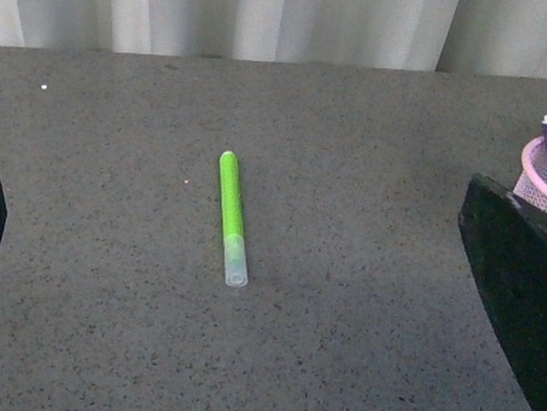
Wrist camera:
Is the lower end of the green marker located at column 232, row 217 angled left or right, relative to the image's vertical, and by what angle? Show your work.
Ends: lower column 236, row 286; upper column 228, row 151
Result: right by 3°
